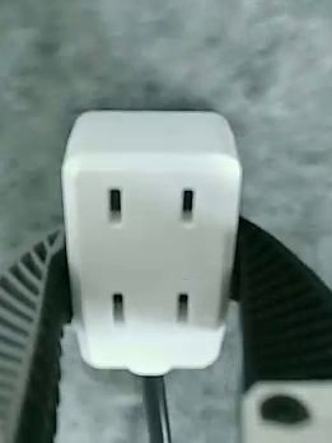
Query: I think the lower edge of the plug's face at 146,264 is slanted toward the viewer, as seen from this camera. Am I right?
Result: no
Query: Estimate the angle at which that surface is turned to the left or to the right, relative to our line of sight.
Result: 1° right
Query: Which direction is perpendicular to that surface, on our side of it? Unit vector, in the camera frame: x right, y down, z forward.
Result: x=0.05, y=0.57, z=-0.82
